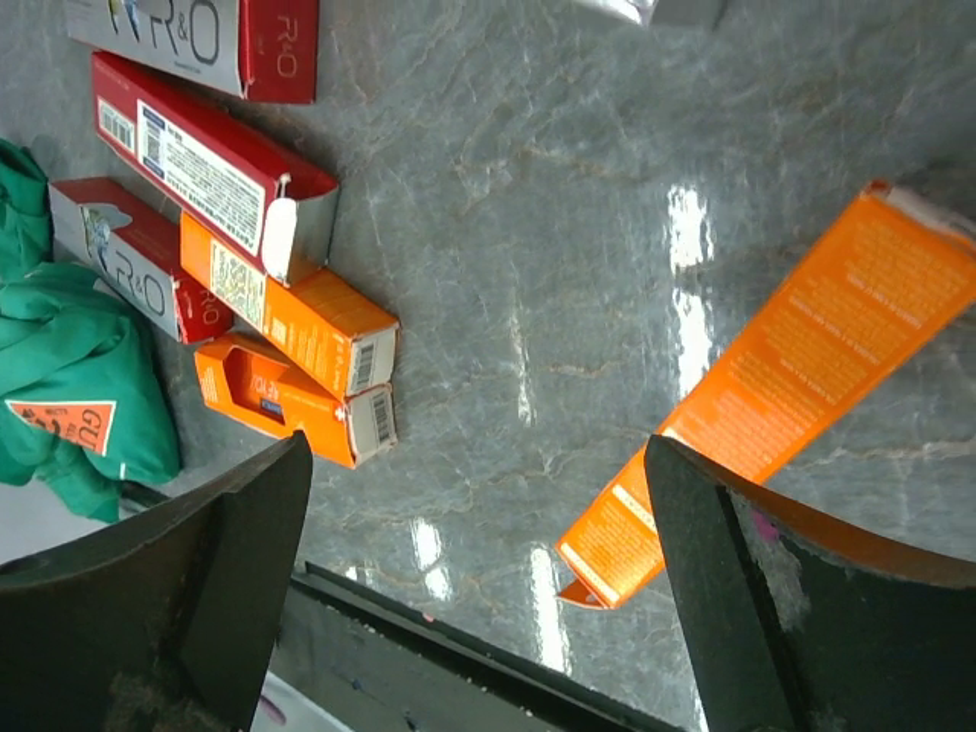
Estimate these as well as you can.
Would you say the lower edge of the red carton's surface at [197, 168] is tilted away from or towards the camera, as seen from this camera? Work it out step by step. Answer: Normal (right, down, forward): x=-0.59, y=0.27, z=-0.76
Result: Away from the camera
